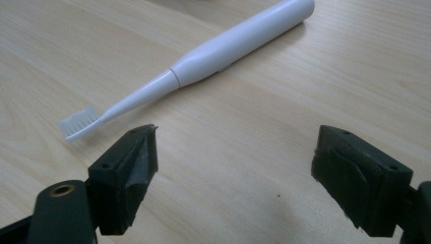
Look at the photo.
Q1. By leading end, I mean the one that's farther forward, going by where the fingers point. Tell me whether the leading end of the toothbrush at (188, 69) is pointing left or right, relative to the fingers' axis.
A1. Right

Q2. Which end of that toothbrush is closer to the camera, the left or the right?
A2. The left end

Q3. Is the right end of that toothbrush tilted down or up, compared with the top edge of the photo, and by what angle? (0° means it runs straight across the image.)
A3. Up by 29°

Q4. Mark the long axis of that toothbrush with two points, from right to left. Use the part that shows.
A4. (313, 1) and (65, 136)

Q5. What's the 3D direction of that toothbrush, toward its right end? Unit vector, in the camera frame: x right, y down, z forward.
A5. [0.82, -0.52, 0.25]

